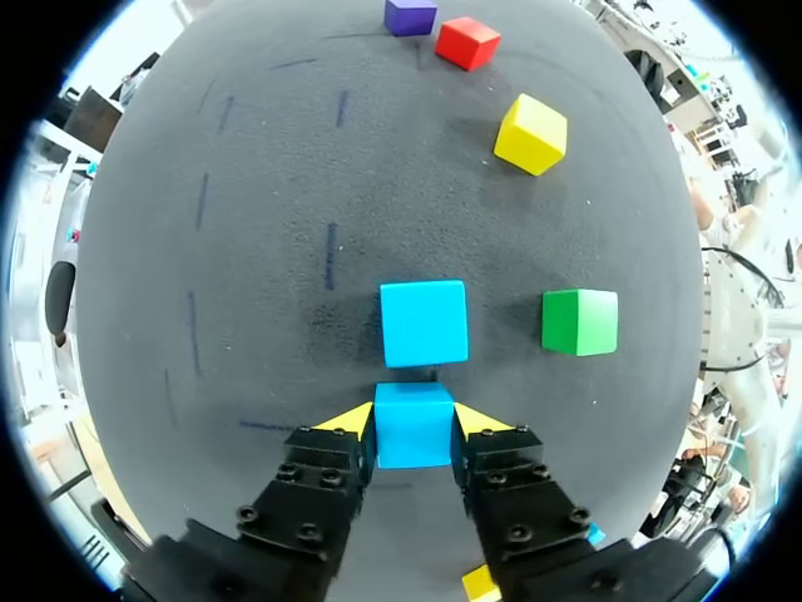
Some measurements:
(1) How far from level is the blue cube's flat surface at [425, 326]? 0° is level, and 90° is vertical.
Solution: 2 deg
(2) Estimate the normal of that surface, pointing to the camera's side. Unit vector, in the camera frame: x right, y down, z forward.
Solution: x=0.05, y=-0.05, z=-1.00
